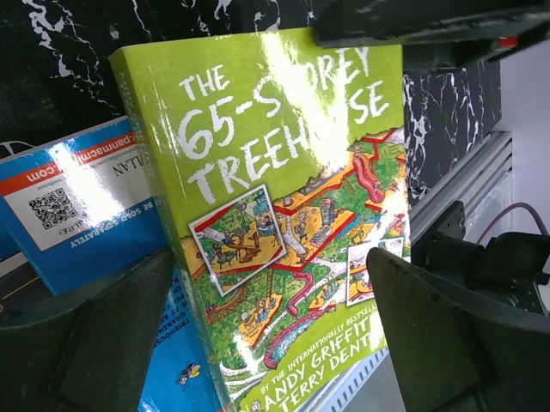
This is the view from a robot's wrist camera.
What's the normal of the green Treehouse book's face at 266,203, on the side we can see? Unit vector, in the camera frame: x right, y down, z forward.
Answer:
[0.52, 0.21, -0.83]
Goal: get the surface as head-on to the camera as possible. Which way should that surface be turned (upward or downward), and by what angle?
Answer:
turn it 14° up
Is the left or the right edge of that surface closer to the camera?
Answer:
left
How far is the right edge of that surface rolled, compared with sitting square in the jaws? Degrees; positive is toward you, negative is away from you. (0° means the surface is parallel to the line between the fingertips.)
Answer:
-31
